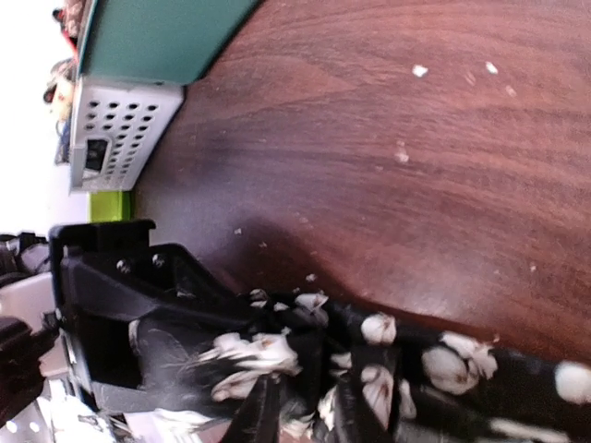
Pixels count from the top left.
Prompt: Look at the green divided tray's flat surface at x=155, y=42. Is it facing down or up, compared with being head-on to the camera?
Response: down

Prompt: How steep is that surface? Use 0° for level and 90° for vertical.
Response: 84 deg

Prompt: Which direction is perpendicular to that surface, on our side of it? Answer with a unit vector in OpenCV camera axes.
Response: (0.24, 0.96, -0.13)

